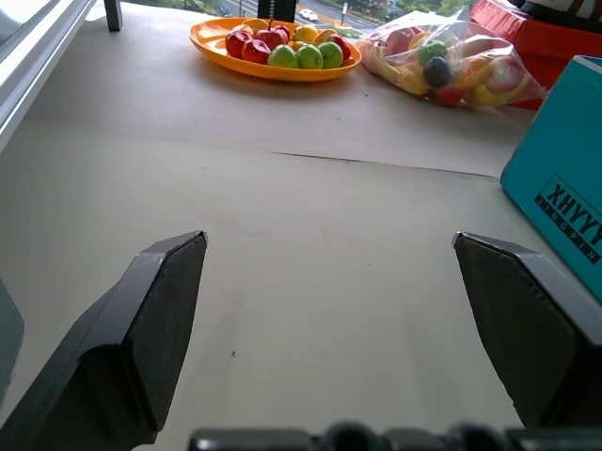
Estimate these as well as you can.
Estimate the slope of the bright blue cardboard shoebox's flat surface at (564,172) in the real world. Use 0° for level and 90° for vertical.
89°

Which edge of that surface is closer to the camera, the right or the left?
The right edge

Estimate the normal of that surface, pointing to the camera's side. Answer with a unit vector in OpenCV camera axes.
[-0.96, -0.02, -0.27]

